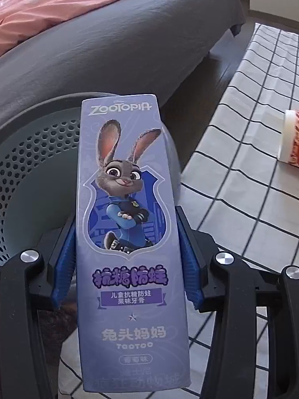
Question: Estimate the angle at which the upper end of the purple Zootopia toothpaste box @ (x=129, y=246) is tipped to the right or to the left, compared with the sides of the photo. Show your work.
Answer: Ends: upper (x=121, y=95); lower (x=138, y=392)
Result: To the left by 3 deg.

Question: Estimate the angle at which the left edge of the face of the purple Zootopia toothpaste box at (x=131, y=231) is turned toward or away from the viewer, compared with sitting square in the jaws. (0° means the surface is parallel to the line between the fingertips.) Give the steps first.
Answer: Normal (right, down, forward): (0.04, -0.34, -0.94)
Line between the fingertips: (1.00, -0.01, 0.09)
Result: Away from the viewer by 3 deg.

